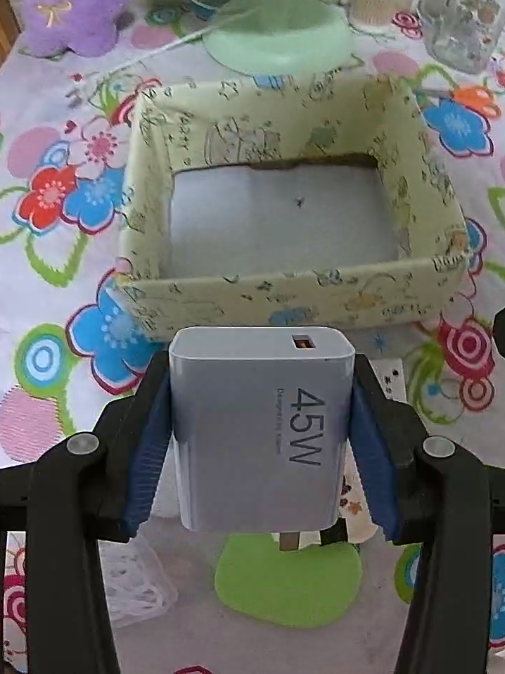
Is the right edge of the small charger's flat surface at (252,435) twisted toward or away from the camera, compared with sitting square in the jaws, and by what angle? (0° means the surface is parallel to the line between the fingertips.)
1 degree toward
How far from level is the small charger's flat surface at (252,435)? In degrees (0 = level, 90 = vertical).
23 degrees
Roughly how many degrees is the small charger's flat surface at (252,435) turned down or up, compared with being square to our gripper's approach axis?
21 degrees up
